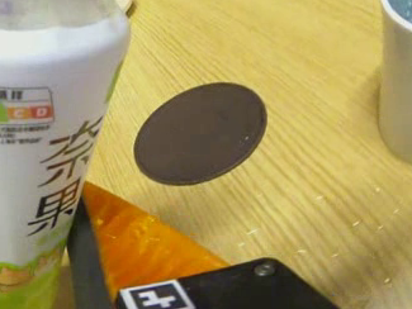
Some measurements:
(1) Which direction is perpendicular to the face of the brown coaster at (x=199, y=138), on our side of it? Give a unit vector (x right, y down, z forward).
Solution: (-0.30, -0.46, -0.84)
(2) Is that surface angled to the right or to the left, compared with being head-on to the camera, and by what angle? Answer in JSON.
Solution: {"direction": "left", "degrees": 21}
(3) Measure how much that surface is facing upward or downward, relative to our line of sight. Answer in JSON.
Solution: {"direction": "up", "degrees": 31}
